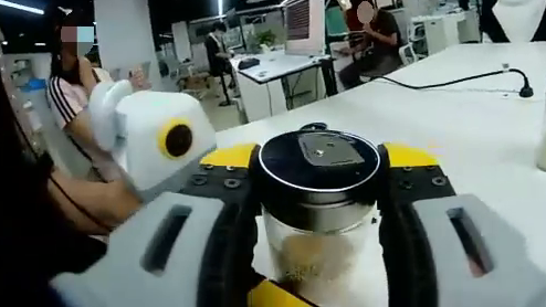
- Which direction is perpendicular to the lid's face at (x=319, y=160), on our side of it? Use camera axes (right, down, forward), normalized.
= (-0.03, -0.81, -0.59)
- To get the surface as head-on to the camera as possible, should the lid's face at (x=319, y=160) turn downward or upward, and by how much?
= turn it down by 52 degrees
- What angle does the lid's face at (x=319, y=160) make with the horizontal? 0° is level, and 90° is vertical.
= 15 degrees
